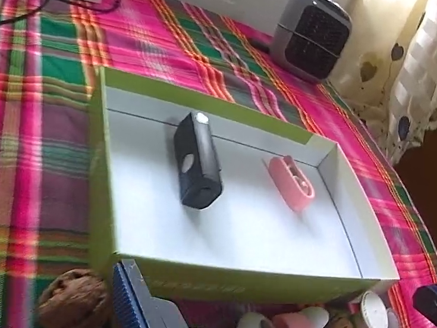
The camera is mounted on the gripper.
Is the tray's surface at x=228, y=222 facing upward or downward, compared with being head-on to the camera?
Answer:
Up
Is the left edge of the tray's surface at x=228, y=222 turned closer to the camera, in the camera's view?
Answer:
Yes
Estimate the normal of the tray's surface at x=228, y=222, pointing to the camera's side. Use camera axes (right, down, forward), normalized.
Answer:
[0.50, -0.66, -0.55]
